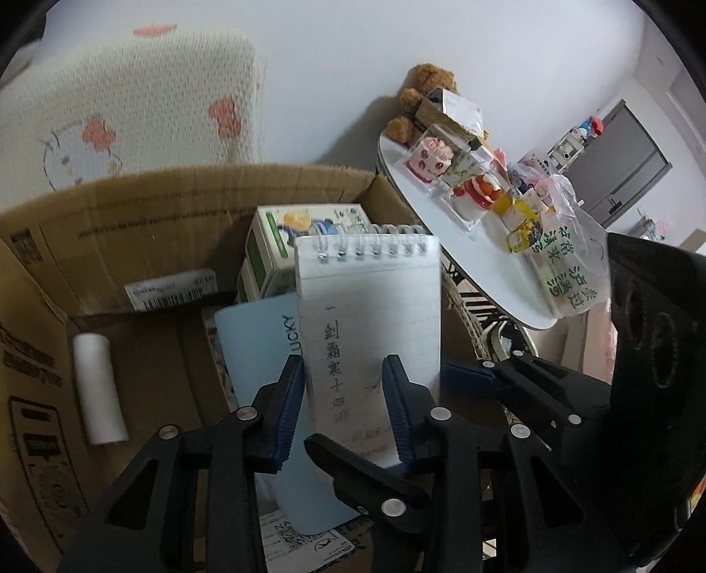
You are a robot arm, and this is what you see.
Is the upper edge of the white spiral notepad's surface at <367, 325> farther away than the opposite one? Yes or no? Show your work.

Normal (right, down, forward): x=0.37, y=0.09, z=-0.92
Result: No

